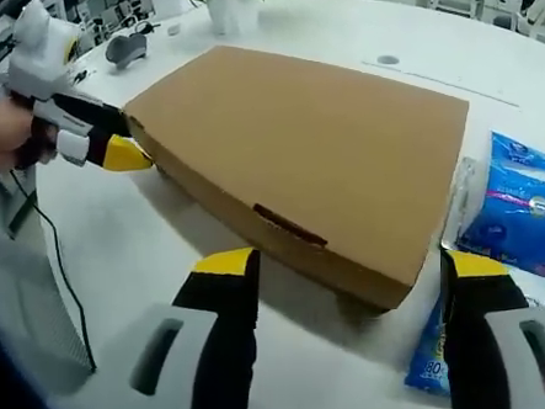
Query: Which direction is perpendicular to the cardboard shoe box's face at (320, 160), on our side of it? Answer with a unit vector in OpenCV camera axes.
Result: x=-0.23, y=-0.55, z=-0.81
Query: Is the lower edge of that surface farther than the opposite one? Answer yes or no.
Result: No
